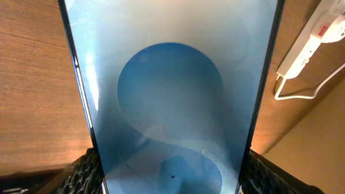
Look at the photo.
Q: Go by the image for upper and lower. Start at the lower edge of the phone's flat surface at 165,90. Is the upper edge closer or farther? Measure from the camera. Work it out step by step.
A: Normal (right, down, forward): [0.00, 0.38, -0.93]
Result: closer
